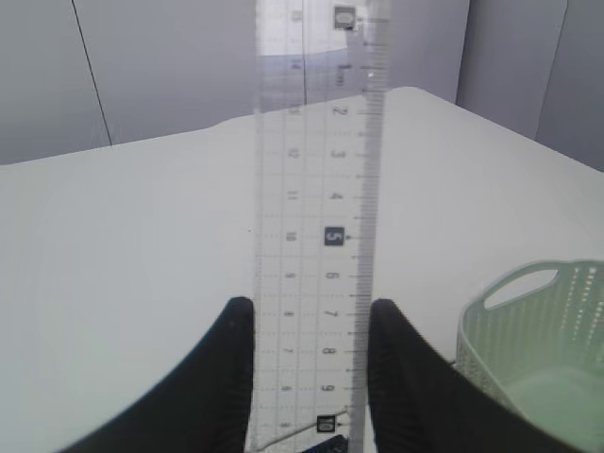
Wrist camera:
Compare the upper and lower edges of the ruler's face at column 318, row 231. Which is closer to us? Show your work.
Normal (right, down, forward): (0.02, 0.21, -0.98)
Result: The upper edge.
